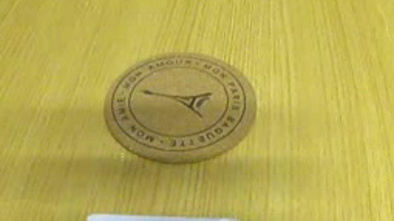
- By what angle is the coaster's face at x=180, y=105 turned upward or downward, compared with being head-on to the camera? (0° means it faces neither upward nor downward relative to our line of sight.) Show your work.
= Normal (right, down, forward): x=-0.02, y=-0.66, z=-0.75
Result: Up by 42 deg.
